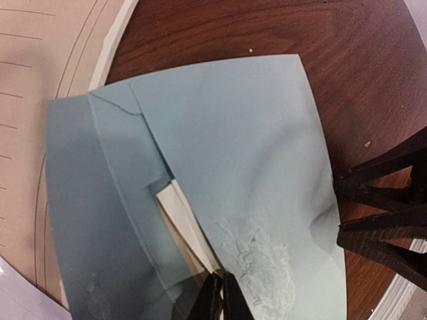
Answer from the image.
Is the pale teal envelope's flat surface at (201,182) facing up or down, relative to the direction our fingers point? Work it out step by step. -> Normal (right, down, forward): x=0.38, y=-0.03, z=-0.93
Fingers: x=0.03, y=-0.38, z=0.92
Result: Up
